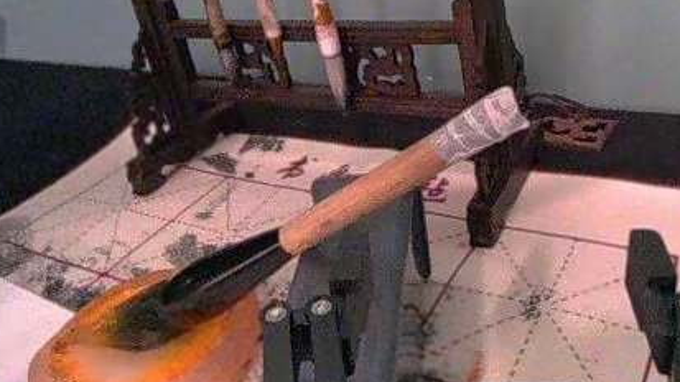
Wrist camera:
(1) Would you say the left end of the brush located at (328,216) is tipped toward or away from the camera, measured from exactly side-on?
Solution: away
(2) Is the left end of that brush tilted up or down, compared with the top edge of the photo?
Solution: down
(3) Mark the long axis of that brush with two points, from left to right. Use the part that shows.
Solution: (92,356) and (519,103)
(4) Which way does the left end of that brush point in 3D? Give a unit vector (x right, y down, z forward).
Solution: (-0.72, 0.42, 0.56)
